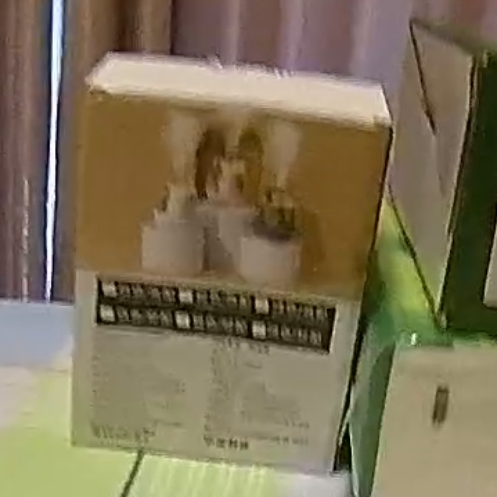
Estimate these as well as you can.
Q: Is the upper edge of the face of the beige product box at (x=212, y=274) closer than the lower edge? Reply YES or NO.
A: YES
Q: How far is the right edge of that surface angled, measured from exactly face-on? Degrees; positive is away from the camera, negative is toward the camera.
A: -5
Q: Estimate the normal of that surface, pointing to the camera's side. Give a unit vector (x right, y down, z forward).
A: [-0.05, 0.26, -0.96]
